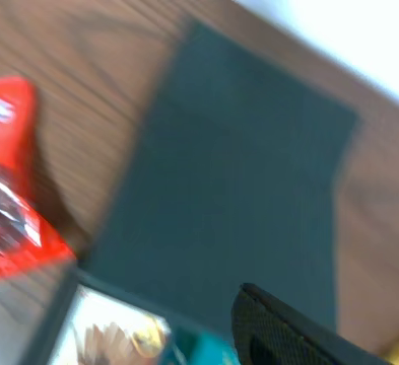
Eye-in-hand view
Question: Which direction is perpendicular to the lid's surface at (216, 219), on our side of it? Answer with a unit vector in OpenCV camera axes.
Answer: (0.53, -0.41, -0.74)

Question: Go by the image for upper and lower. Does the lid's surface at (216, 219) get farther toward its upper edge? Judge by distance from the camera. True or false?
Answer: True

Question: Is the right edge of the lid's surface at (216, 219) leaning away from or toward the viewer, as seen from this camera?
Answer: Away

